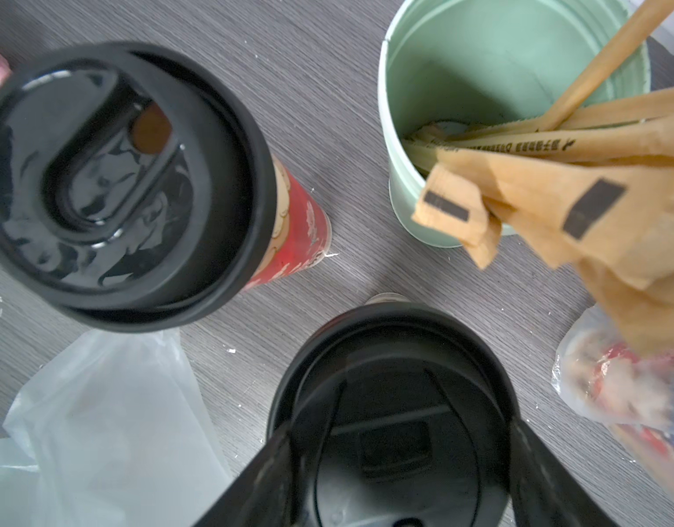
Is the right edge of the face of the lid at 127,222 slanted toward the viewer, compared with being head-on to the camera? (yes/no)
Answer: Yes.
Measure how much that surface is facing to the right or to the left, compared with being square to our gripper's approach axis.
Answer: 0 degrees.
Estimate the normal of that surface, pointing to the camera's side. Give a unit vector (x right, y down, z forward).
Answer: x=-0.24, y=-0.03, z=-0.97
